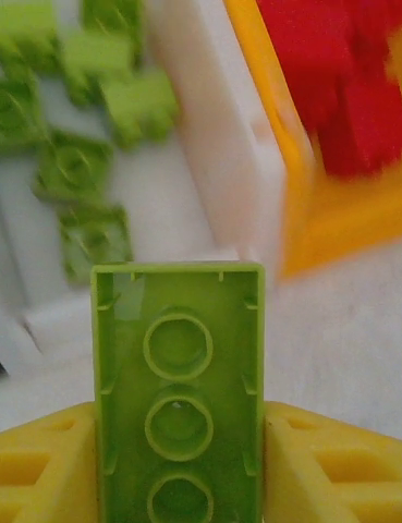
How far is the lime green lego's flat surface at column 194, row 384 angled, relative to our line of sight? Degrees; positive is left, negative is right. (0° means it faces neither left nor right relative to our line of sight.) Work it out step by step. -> Normal (right, down, forward): x=-0.02, y=0.00, z=-1.00
Result: 2
